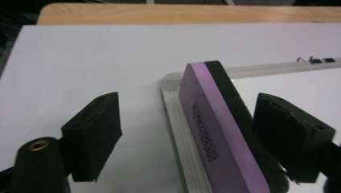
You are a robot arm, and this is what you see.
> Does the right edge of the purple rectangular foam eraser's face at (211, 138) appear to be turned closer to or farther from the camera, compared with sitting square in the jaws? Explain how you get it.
Normal (right, down, forward): [-0.95, 0.12, -0.30]
Line between the fingertips: [1.00, 0.00, 0.00]
Result: closer
